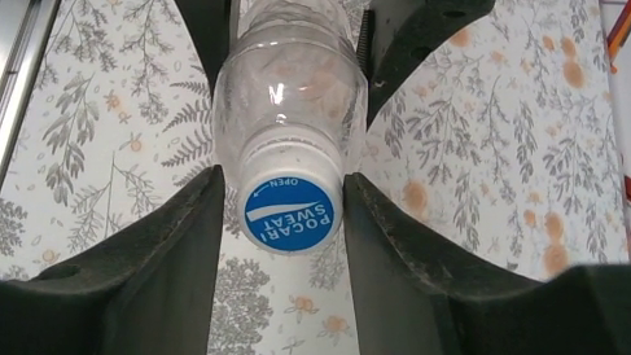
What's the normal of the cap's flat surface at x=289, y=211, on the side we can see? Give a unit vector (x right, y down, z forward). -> (-0.02, 0.55, -0.83)
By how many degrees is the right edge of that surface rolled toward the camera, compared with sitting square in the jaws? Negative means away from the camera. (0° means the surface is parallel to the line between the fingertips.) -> 3
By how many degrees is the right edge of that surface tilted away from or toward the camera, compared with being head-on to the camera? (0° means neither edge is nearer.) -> 4 degrees toward.
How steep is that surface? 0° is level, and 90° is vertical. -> 52 degrees.
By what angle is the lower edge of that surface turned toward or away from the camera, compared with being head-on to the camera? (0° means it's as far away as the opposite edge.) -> 37 degrees away.
